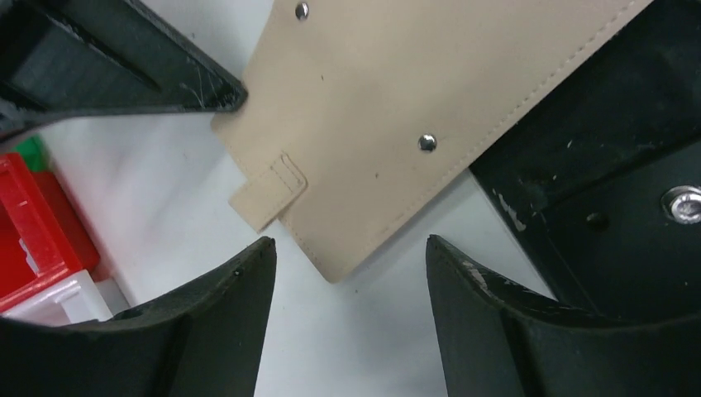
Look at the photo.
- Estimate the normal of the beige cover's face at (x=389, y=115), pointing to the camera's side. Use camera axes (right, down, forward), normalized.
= [-0.54, 0.24, -0.81]
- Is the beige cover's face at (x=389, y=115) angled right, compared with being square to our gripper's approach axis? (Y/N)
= N
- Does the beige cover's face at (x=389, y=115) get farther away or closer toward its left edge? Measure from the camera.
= farther away
